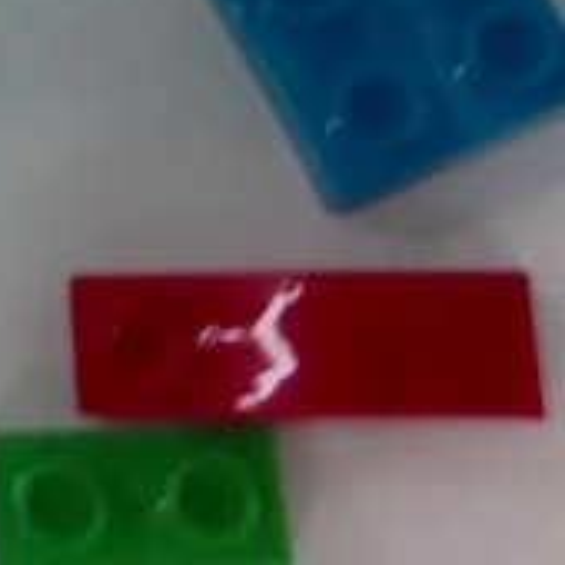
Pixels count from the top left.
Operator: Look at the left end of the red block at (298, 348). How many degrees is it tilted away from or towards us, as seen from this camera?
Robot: 6° towards
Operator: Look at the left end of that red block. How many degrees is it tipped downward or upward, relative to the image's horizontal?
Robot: 0°
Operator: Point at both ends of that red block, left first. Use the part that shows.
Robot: (73, 349) and (539, 345)
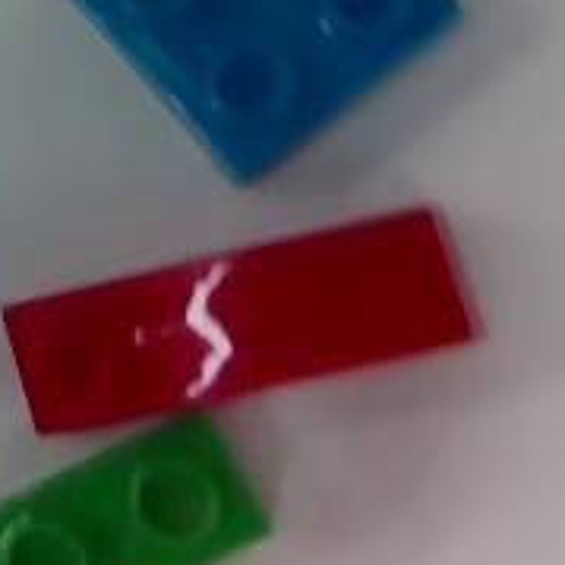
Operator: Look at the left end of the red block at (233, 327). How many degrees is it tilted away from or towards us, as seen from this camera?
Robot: 0°
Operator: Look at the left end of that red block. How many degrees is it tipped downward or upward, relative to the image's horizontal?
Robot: 13° down
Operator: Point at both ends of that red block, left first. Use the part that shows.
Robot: (20, 377) and (458, 274)
